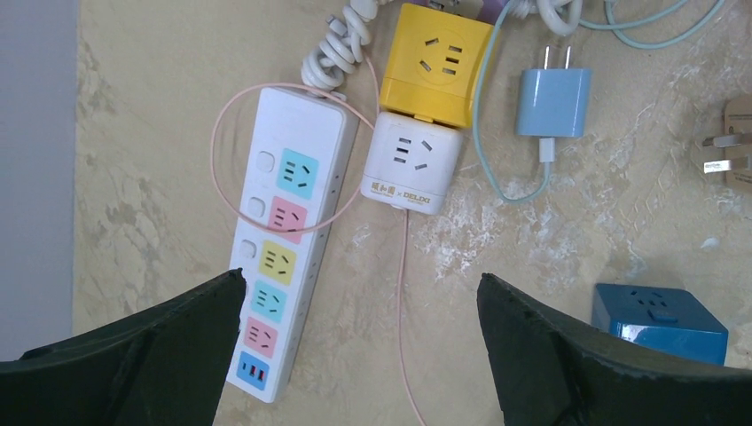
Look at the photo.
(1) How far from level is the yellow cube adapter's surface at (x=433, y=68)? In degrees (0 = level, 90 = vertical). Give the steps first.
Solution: Normal (right, down, forward): x=-0.23, y=0.23, z=-0.94
Up: x=-0.34, y=0.23, z=-0.91
Result: 6 degrees.
